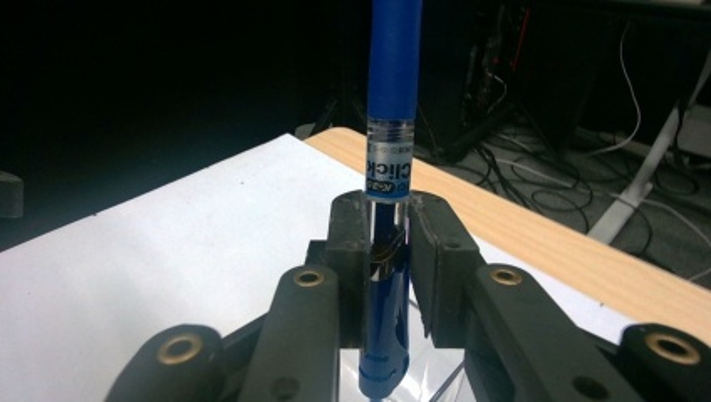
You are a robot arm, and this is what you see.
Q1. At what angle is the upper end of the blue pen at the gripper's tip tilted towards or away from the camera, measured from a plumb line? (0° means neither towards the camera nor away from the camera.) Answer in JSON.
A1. {"direction": "away", "degrees": 28}

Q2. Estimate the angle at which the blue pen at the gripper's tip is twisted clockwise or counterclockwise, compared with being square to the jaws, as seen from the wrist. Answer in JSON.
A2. {"direction": "none", "degrees": 0}

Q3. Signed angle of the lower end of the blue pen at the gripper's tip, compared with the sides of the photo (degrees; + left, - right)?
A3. 1

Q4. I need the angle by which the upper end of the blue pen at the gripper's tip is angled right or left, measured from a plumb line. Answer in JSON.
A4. {"direction": "left", "degrees": 6}

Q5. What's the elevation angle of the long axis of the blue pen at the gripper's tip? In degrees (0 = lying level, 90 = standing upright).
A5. 61°.

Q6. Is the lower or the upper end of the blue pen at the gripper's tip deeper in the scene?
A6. Lower.

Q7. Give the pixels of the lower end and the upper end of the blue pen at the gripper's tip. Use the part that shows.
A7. [386, 399] and [395, 0]

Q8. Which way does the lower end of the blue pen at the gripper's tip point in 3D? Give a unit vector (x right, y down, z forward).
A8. [-0.01, 0.98, 0.17]

